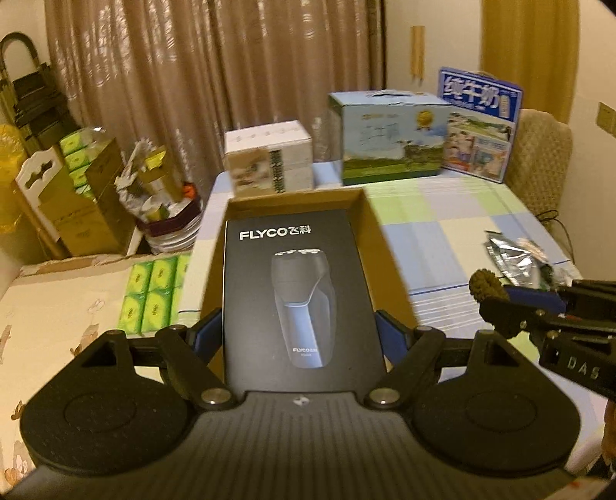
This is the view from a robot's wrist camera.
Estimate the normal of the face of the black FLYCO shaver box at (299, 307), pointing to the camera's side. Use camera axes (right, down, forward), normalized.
(-0.01, -0.60, -0.80)

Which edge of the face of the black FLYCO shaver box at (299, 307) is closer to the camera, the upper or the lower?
the lower edge

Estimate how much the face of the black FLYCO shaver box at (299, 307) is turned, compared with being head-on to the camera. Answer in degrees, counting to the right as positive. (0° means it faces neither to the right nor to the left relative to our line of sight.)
-2

